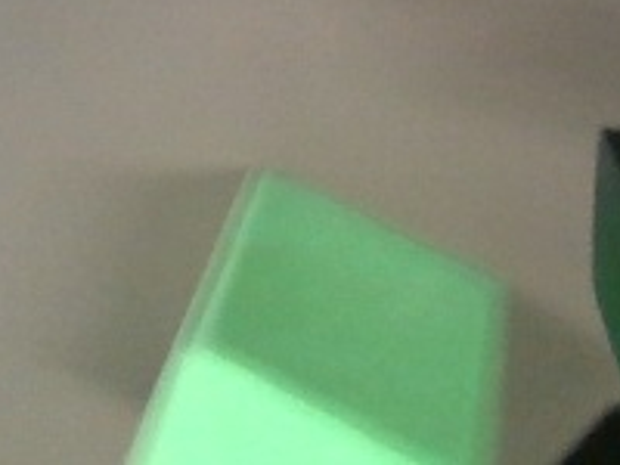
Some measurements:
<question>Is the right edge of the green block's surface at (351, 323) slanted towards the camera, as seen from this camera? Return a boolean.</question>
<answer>false</answer>
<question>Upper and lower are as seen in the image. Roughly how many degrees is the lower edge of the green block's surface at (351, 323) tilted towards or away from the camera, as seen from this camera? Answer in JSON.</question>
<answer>{"direction": "towards", "degrees": 47}</answer>
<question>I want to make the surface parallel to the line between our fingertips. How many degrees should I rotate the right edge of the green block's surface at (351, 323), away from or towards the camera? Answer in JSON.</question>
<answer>{"turn": "towards", "degrees": 21}</answer>
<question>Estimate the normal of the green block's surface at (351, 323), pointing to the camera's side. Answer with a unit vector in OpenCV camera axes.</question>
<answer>[0.34, -0.72, -0.61]</answer>
